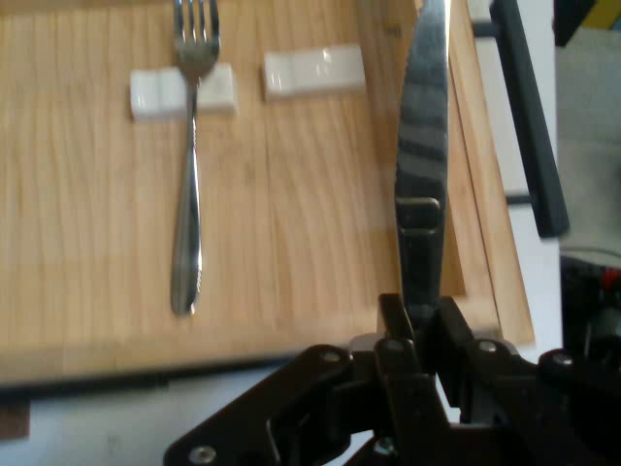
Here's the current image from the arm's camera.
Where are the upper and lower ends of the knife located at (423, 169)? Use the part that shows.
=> (426, 0) and (420, 327)
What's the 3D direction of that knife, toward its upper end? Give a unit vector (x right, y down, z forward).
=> x=-0.02, y=-0.98, z=-0.21
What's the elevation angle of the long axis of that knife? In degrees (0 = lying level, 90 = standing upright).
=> 26 deg.
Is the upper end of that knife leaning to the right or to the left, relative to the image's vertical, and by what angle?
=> 1 deg to the right.
